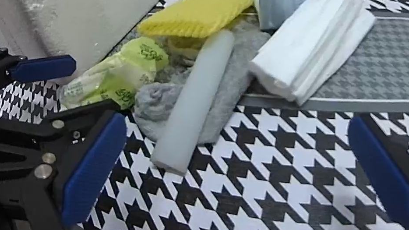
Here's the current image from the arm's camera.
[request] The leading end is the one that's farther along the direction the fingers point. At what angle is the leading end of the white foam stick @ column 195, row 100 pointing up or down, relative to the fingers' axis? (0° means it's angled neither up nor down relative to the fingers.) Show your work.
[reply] Ends: upper column 224, row 29; lower column 167, row 171
Axis, lower to upper (right, down, forward): (0.33, -0.87, 0.37)
Fingers: (0.11, -0.52, 0.85)
Result: 34° up
